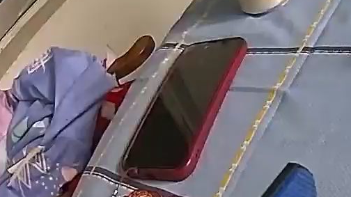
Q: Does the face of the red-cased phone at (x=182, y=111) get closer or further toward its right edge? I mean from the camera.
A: closer
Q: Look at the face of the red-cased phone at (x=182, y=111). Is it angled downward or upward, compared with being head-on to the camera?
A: upward
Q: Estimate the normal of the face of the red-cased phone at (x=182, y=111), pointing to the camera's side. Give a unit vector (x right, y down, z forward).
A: [-0.49, -0.72, -0.49]
